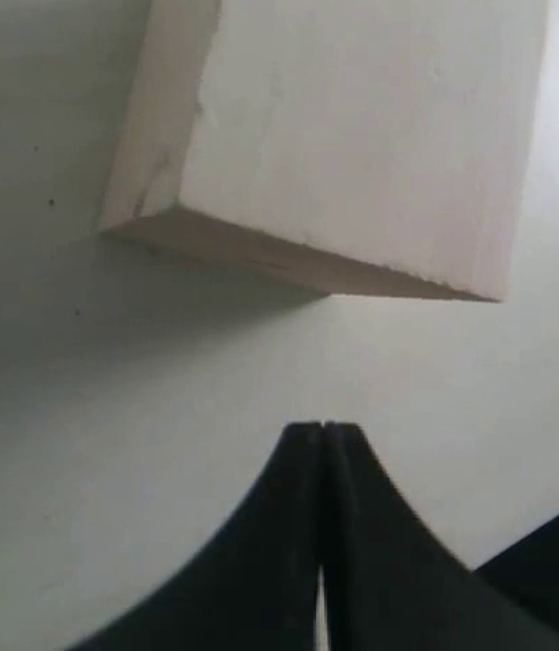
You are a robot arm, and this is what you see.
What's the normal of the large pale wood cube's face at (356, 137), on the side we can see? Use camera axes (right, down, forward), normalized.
(0.41, 0.04, -0.91)
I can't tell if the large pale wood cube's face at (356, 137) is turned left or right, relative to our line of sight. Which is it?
Right.
